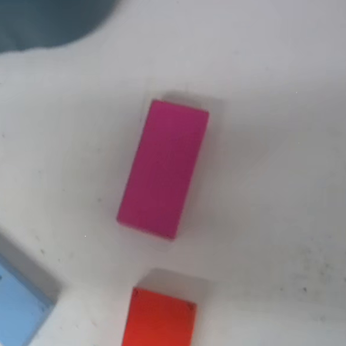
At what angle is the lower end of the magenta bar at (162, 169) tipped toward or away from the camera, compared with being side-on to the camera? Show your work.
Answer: Ends: lower (146, 232); upper (179, 104)
Axis, upper to lower (right, down, forward): [-0.24, 0.94, -0.23]
Result: Toward by 14°.
